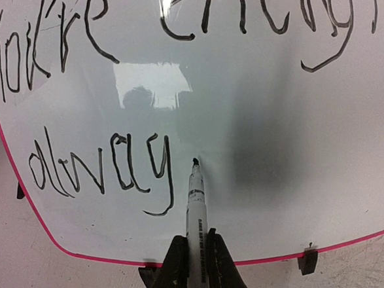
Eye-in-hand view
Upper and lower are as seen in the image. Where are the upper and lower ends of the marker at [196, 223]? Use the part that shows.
[196, 158] and [197, 287]
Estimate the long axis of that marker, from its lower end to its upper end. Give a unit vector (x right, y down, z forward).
x=0.01, y=-0.50, z=0.87
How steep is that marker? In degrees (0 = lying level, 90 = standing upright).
30 degrees.
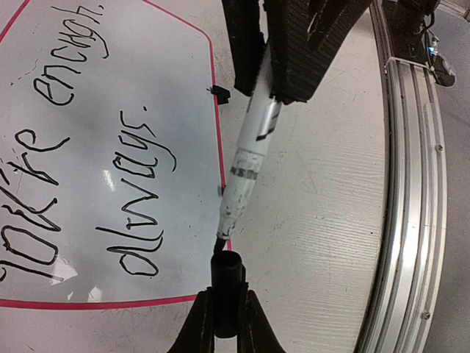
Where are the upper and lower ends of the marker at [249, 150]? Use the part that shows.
[277, 46] and [220, 253]
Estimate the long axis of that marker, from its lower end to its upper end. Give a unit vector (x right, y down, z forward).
x=0.26, y=-0.95, z=-0.16
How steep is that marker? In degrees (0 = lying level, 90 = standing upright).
24 degrees.
